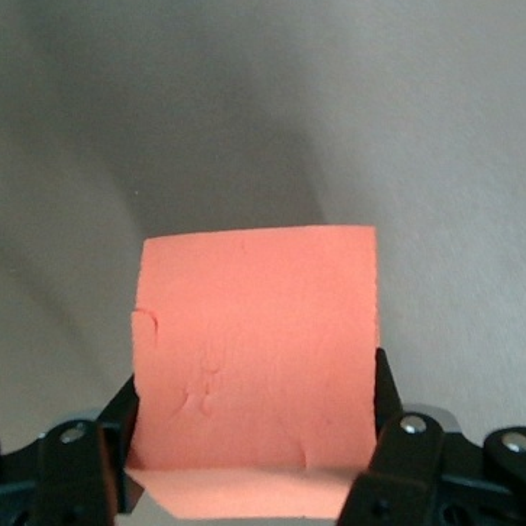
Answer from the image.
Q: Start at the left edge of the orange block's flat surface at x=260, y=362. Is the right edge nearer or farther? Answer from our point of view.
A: Nearer.
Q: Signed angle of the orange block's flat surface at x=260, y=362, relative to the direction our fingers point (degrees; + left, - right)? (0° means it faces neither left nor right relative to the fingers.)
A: 8
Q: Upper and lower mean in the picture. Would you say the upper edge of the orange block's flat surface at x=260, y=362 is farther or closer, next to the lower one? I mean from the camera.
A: Farther.
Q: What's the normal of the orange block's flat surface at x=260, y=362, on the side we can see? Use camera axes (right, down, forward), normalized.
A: x=-0.17, y=-0.40, z=-0.90
